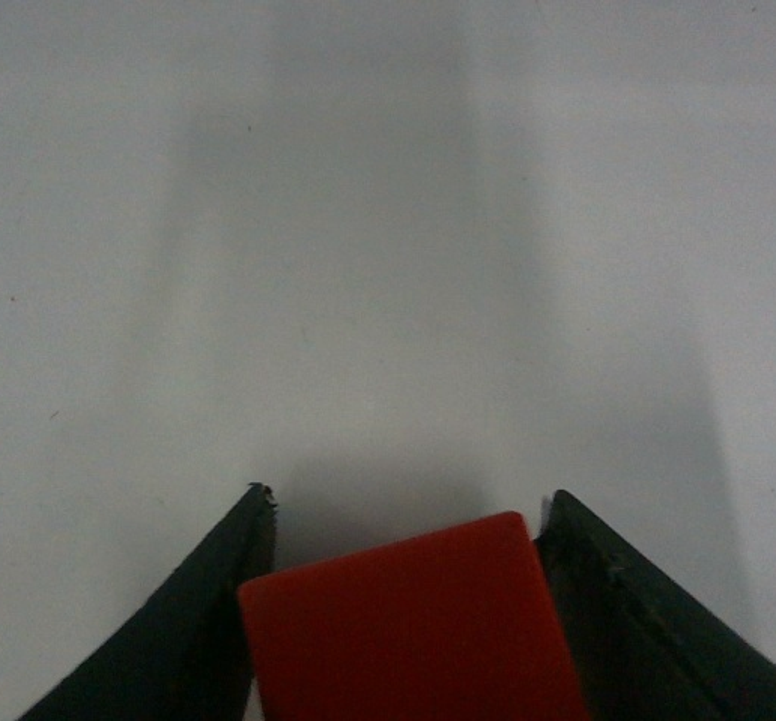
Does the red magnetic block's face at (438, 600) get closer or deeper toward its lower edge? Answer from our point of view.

closer

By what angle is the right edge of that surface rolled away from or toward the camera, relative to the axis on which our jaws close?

4 degrees toward

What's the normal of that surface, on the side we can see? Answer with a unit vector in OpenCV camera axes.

x=-0.01, y=-0.53, z=-0.85

